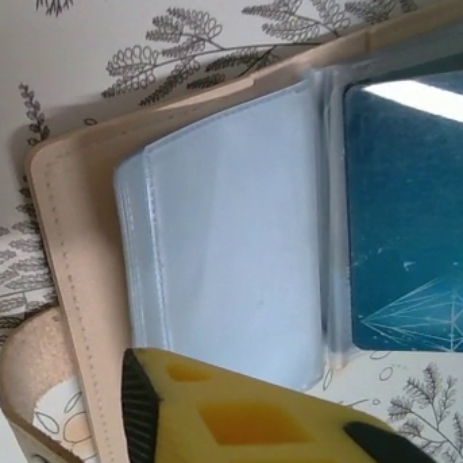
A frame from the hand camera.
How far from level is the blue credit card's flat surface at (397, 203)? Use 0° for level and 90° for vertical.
45°
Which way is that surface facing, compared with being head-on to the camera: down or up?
Down
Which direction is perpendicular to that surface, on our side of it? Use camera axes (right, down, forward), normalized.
(-0.08, 0.48, -0.88)
